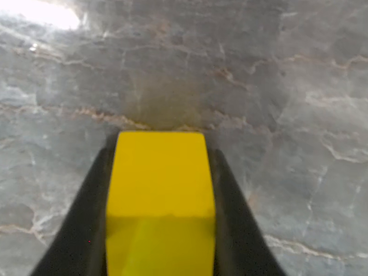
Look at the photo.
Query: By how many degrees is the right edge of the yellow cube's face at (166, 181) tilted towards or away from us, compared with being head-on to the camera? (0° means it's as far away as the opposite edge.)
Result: 5 degrees away from us
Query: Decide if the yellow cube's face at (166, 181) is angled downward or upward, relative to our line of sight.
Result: Upward
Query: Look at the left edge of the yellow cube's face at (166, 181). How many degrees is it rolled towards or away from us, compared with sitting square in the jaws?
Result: 3 degrees towards us
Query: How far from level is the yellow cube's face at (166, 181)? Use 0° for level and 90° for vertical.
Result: 84 degrees
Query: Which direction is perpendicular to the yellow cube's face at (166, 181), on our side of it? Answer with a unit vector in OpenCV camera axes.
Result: x=0.10, y=-0.67, z=-0.74
